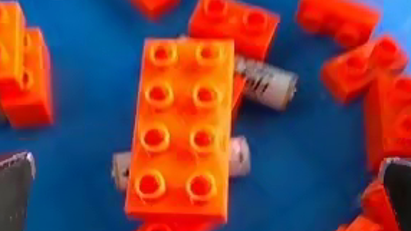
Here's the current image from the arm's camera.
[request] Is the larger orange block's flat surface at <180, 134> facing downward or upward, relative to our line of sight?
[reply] up
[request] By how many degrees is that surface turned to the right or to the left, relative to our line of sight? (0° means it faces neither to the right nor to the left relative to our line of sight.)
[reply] left by 3 degrees
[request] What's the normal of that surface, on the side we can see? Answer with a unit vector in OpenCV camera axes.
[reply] x=-0.01, y=-0.48, z=-0.88
